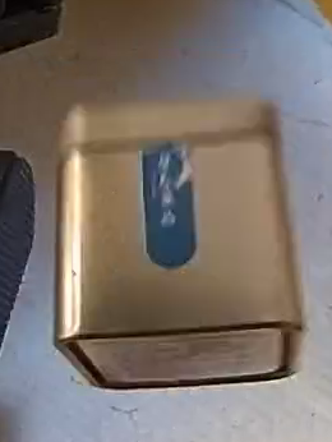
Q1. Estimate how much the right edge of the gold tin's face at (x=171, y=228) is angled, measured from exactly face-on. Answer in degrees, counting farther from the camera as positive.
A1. -14

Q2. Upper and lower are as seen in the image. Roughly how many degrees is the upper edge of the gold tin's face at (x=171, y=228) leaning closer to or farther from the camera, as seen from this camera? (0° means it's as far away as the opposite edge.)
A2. Farther by 5°.

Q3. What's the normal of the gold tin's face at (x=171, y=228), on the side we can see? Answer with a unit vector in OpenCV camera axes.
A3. [-0.25, -0.09, -0.96]

